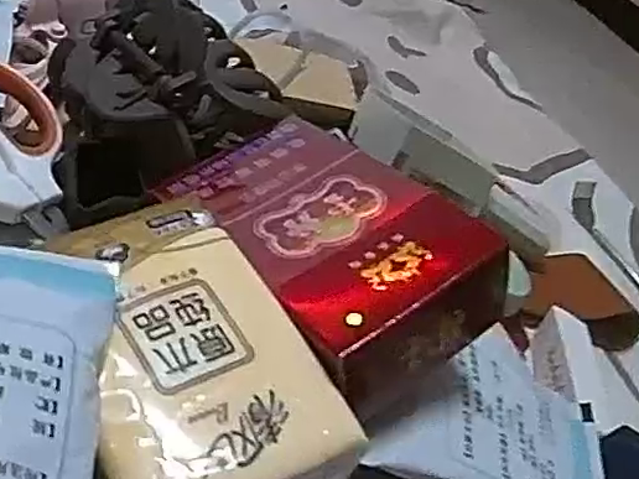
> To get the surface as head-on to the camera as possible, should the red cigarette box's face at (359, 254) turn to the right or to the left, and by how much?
turn it 3 degrees left
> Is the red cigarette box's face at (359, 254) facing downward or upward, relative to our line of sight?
up
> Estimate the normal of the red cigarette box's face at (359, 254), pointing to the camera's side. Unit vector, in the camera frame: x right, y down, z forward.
[-0.01, -0.79, -0.62]
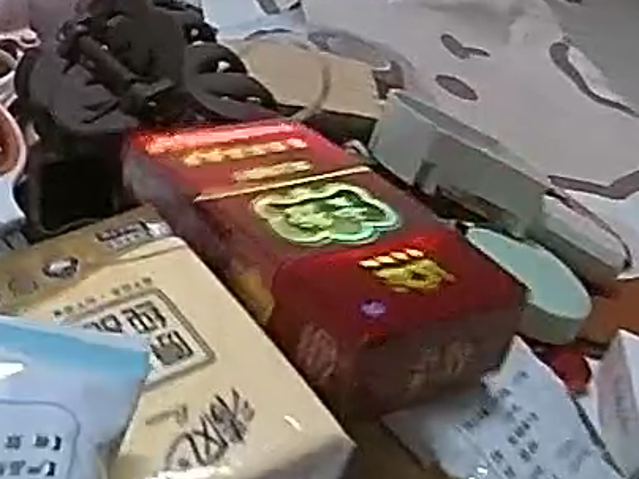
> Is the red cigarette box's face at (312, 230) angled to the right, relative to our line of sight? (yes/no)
yes
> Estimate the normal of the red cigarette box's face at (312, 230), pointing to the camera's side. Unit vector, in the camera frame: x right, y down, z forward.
[0.20, -0.83, -0.52]
